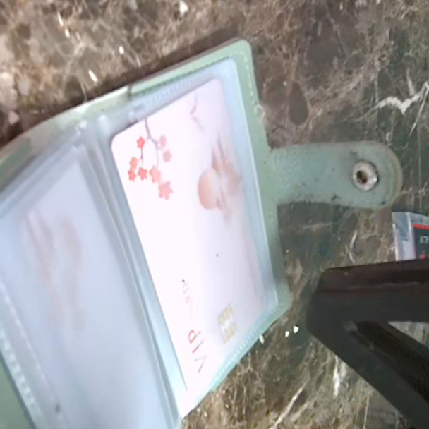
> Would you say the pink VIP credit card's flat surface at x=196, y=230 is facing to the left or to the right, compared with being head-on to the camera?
To the right
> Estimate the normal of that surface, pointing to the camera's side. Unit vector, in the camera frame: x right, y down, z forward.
x=0.82, y=0.02, z=-0.58
